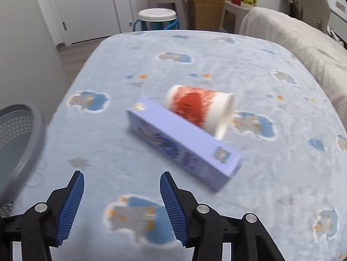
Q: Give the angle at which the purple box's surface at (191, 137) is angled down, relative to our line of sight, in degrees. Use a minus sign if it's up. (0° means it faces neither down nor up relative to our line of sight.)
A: -36
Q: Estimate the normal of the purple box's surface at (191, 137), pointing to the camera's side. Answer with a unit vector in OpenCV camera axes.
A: (0.03, -0.61, -0.79)
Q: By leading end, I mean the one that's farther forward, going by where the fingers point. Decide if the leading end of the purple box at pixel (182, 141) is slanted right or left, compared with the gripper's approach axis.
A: left
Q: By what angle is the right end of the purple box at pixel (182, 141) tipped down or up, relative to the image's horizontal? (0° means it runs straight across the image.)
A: 34 degrees down
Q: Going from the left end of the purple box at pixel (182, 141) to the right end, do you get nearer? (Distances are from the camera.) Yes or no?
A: yes
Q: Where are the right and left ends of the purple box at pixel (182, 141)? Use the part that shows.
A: (233, 178) and (128, 107)
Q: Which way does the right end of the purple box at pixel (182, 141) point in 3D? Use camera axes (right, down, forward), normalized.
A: (0.79, 0.50, -0.35)
